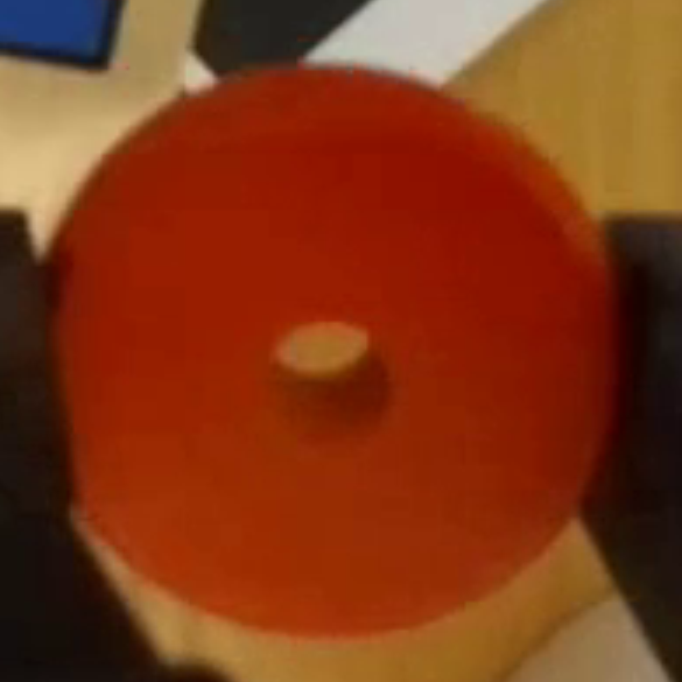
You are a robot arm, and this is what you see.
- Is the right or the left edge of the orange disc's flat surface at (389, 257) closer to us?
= the left edge
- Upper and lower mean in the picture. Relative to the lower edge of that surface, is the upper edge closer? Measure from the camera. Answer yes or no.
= yes
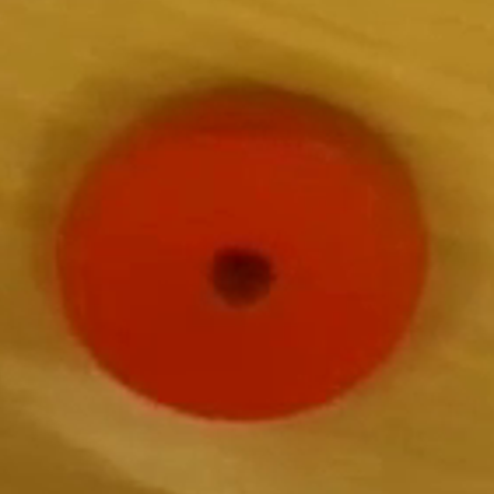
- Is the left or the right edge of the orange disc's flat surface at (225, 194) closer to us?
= the right edge
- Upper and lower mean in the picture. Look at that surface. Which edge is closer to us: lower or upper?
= the upper edge
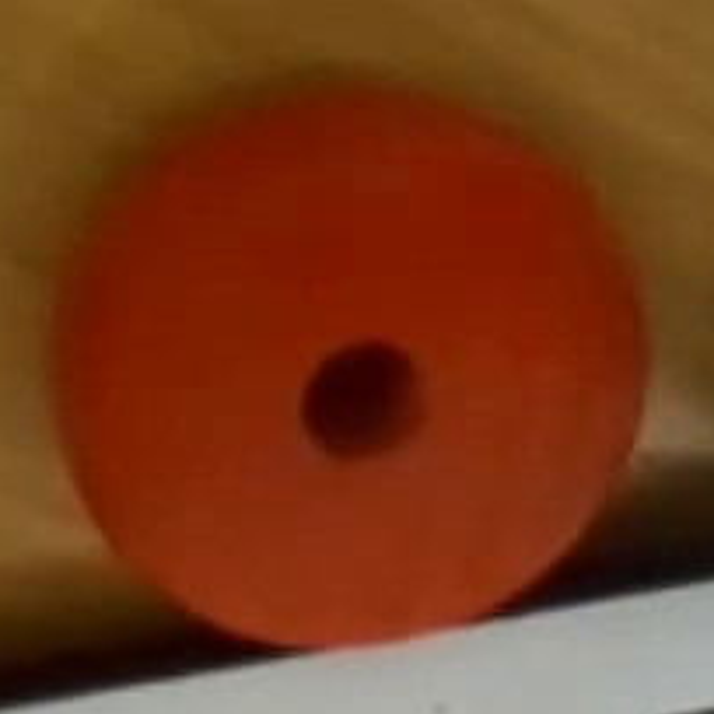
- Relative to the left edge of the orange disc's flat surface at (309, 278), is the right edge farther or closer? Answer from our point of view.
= farther
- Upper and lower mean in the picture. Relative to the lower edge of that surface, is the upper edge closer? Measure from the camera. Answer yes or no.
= yes
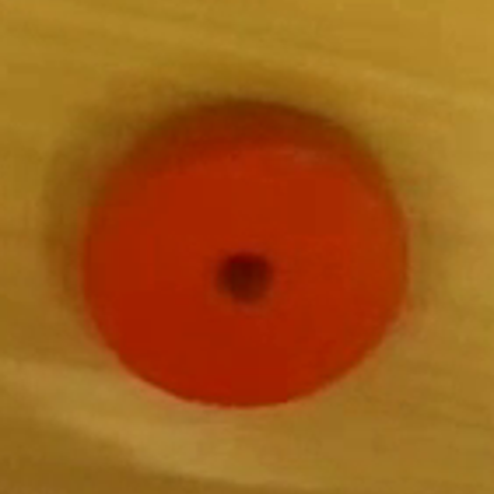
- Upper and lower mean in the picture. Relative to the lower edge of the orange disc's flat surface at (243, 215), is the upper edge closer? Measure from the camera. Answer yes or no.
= yes
